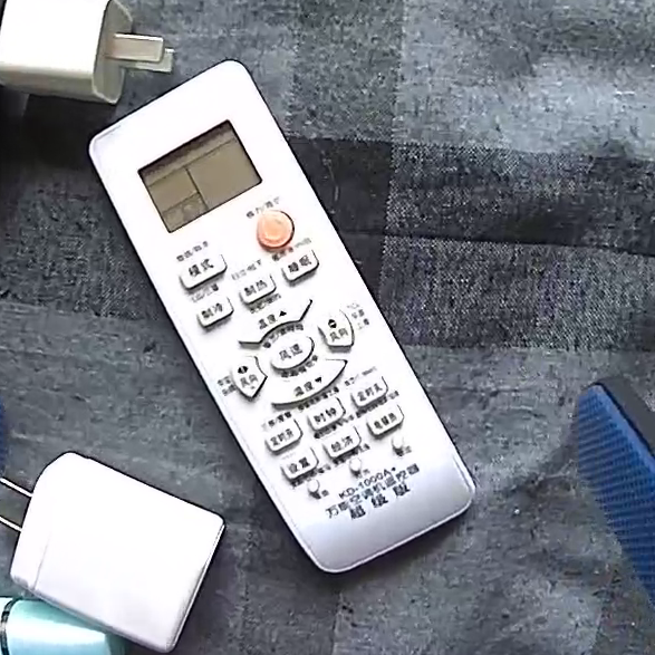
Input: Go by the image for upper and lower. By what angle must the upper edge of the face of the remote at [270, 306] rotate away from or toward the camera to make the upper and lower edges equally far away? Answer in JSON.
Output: {"turn": "away", "degrees": 2}
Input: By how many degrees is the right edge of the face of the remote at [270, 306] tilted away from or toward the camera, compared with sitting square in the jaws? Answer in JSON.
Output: {"direction": "toward", "degrees": 3}
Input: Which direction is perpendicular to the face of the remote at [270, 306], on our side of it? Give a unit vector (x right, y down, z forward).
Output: [0.00, 0.07, -1.00]
